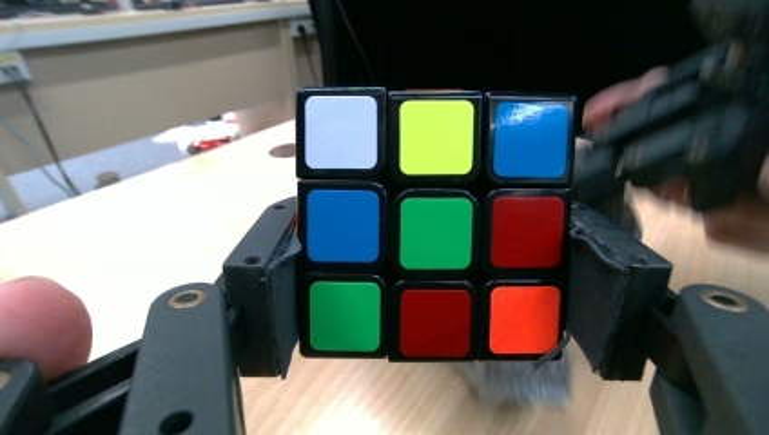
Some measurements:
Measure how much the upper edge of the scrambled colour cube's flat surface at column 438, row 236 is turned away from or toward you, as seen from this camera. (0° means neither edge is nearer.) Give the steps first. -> Normal (right, down, forward): x=-0.02, y=0.08, z=-1.00
Result: 7° toward me
